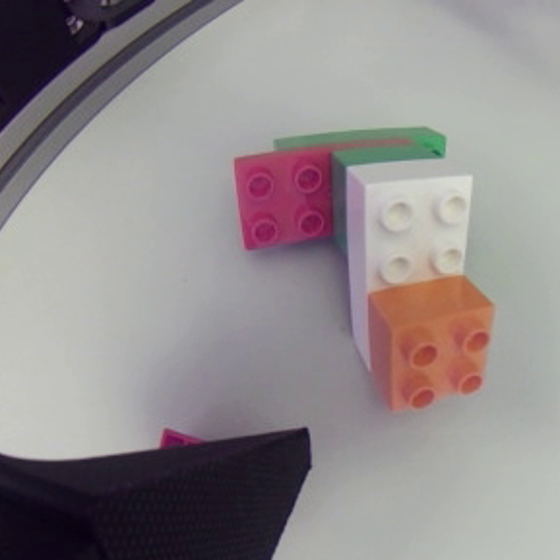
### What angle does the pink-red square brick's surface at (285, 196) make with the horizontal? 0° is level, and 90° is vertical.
50°

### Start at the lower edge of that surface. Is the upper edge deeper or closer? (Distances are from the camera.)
Closer

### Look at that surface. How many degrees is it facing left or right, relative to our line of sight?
Right by 8°

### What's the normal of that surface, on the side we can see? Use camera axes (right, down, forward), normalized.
x=0.13, y=0.38, z=-0.92

